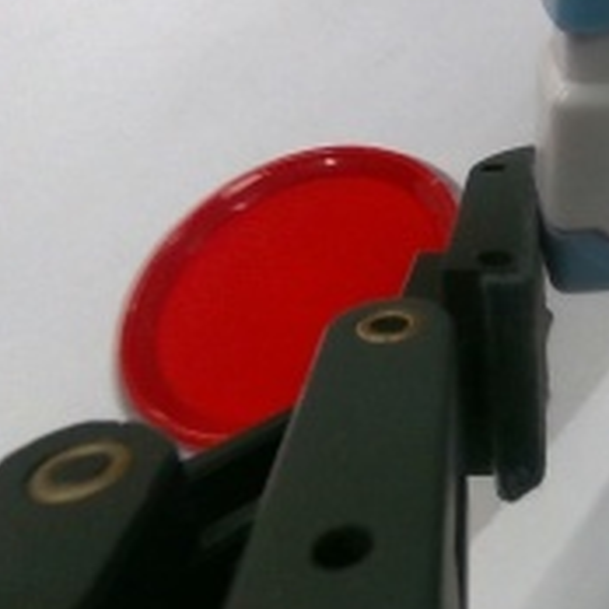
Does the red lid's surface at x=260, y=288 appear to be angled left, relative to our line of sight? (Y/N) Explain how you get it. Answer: Normal (right, down, forward): [-0.43, -0.55, -0.71]
Result: Y
